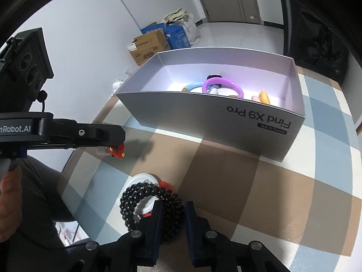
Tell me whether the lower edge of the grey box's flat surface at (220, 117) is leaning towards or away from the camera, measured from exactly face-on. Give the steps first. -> Normal (right, down, forward): [-0.43, 0.79, -0.43]
Result: Away from the camera.
